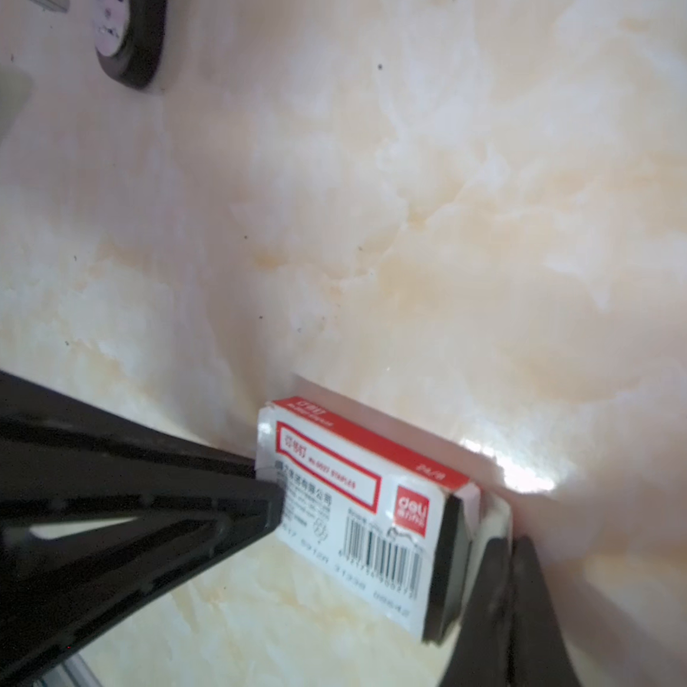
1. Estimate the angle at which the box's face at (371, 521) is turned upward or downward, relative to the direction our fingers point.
24 degrees up
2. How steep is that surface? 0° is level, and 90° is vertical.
0 degrees
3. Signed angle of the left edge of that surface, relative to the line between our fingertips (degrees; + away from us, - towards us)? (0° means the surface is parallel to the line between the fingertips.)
26
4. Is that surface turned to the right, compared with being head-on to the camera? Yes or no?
no
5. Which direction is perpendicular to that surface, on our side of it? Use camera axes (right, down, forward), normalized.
x=-0.74, y=0.06, z=-0.67
